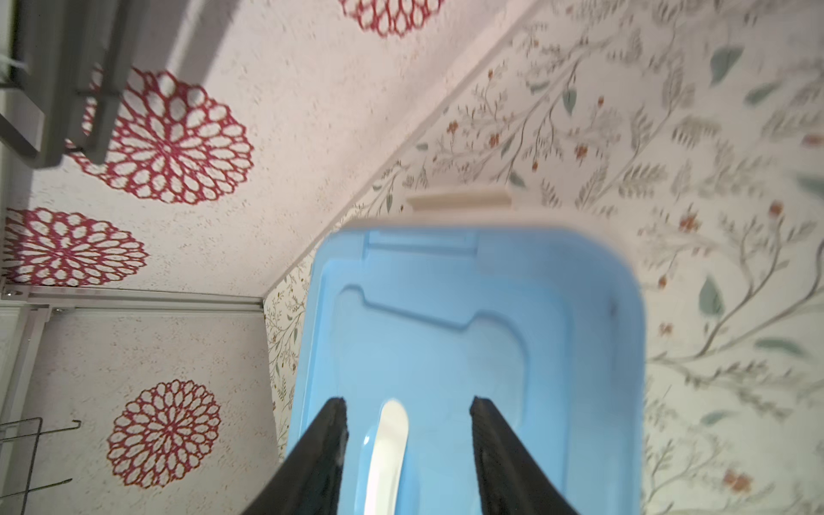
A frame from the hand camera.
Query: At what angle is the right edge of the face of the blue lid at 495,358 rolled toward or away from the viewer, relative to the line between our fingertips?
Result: Toward the viewer by 39 degrees
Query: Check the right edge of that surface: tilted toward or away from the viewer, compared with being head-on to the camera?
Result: Toward the viewer
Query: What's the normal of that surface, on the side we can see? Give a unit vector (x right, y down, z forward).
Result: x=-0.62, y=-0.15, z=-0.77
